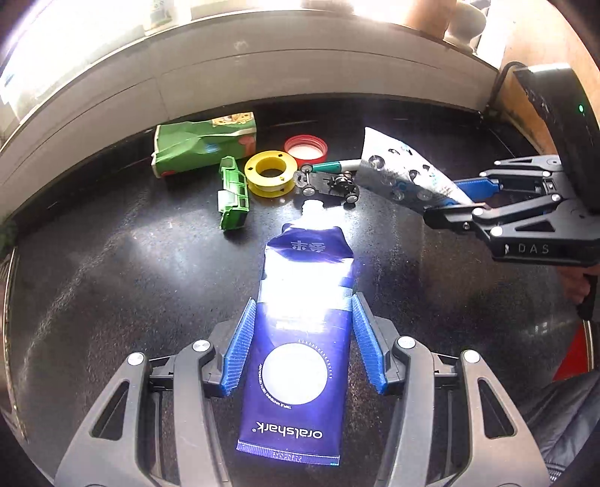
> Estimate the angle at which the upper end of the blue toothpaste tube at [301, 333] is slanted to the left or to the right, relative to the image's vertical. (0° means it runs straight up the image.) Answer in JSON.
{"direction": "right", "degrees": 6}
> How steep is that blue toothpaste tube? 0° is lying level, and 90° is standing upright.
2 degrees
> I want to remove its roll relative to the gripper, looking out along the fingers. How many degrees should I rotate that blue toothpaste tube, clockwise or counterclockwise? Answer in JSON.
{"turn": "CCW", "degrees": 7}
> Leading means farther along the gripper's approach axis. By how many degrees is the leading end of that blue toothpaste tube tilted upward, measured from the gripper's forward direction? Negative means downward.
48
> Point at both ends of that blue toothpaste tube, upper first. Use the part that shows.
[313, 200] and [287, 462]
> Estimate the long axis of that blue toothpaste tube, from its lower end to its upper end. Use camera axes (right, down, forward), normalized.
[0.10, -0.89, 0.44]
